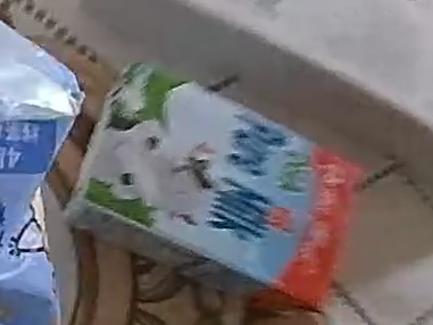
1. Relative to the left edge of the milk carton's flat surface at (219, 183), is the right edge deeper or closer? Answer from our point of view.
Deeper.
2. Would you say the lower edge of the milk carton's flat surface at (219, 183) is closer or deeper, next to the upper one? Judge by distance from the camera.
Closer.
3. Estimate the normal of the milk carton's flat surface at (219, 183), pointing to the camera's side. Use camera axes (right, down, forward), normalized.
(0.38, -0.26, -0.89)
